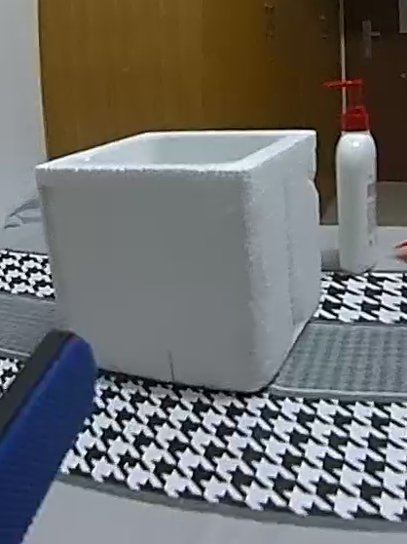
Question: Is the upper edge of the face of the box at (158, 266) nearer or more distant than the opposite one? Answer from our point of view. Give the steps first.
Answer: Normal (right, down, forward): (-0.40, 0.36, -0.85)
Result: nearer

